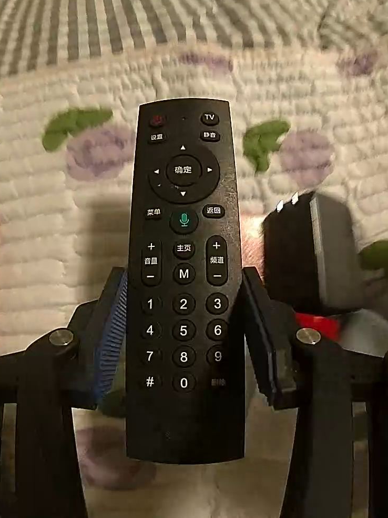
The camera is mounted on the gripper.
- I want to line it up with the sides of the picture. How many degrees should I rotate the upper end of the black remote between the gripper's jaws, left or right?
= 0°
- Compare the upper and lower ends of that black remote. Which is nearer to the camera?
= the lower end
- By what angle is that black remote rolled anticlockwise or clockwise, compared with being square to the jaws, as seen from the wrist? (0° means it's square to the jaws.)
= 0°
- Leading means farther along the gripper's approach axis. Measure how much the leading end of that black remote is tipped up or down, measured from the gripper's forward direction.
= up by 49°
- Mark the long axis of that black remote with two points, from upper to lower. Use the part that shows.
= (183, 98) and (186, 463)
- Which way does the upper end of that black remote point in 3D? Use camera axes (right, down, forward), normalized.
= [-0.02, -0.97, 0.24]
